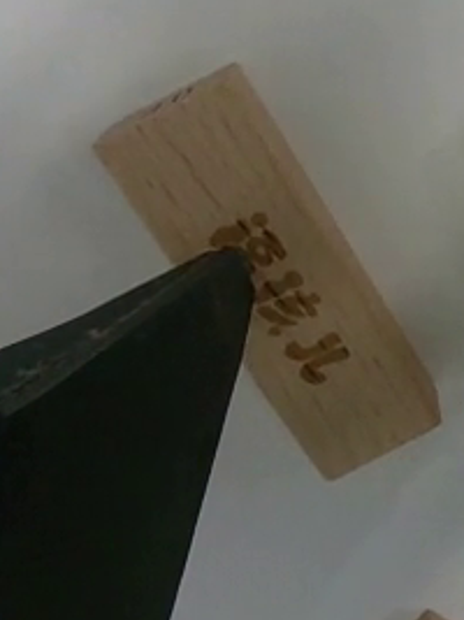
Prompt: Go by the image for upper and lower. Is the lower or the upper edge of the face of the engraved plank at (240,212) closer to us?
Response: Upper.

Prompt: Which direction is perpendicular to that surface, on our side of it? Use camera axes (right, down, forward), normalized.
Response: x=-0.12, y=0.39, z=-0.91

